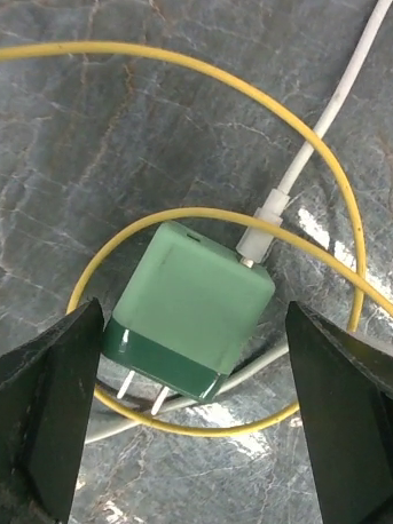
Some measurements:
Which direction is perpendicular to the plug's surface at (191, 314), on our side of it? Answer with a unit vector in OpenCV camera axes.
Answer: x=-0.01, y=0.23, z=-0.97
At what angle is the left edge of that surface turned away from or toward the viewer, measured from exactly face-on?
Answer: 1 deg away from the viewer
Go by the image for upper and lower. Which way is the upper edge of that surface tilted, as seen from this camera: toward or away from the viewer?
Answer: Toward the viewer
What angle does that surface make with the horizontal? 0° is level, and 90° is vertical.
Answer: 1 deg
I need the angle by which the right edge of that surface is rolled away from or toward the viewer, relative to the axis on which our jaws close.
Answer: 0 deg
